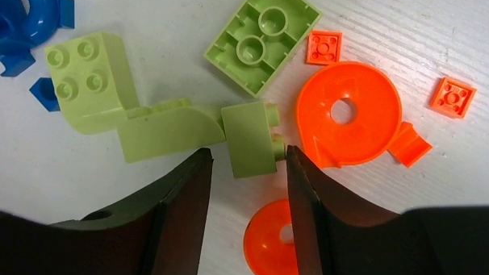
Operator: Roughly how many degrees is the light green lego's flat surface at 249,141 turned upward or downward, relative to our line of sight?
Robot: 13° down.
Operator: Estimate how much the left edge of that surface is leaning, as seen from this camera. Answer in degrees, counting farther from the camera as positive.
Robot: 9
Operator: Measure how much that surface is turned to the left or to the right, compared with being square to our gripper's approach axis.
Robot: 10° left.
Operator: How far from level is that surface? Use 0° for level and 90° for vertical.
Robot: 3°.
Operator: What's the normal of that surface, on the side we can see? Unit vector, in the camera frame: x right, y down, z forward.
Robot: (-0.18, 0.20, -0.96)
